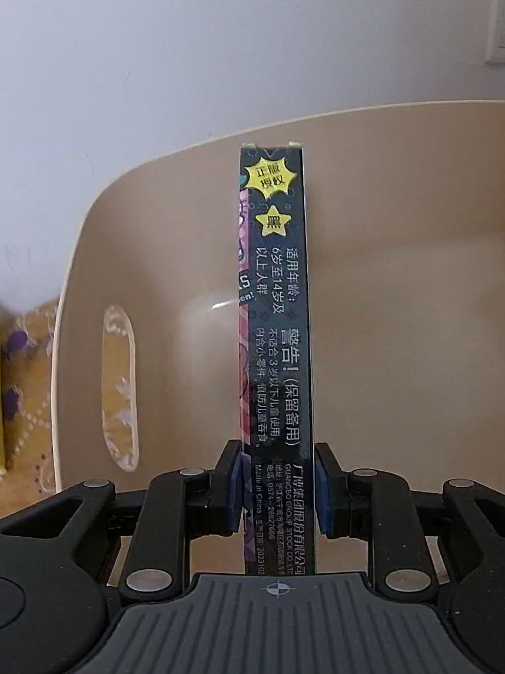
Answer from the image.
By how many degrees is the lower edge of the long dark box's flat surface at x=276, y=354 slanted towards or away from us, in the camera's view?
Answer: Towards by 6°
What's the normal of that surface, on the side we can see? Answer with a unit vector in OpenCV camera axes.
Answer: (-0.03, -0.15, -0.99)
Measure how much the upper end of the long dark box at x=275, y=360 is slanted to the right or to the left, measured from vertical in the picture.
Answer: Left by 1°
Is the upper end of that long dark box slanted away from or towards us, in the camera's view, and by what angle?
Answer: Away by 7°
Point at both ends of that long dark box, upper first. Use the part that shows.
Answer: x=270, y=145 and x=280, y=575
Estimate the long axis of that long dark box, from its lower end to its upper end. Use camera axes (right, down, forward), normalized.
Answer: (-0.01, -0.99, 0.15)
